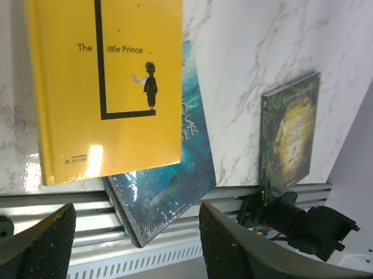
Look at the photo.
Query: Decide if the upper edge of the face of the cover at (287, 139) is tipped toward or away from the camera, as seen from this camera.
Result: Toward the camera
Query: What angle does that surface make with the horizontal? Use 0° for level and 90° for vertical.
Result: 3°
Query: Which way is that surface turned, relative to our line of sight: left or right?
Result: Right
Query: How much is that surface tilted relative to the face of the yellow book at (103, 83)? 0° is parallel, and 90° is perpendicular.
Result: 7°
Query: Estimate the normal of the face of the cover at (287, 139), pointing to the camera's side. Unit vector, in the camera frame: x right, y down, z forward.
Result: (0.66, 0.25, -0.71)
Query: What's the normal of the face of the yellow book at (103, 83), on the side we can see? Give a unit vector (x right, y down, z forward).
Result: (0.63, 0.14, -0.77)
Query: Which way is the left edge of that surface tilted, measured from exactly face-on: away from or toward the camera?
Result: Toward the camera
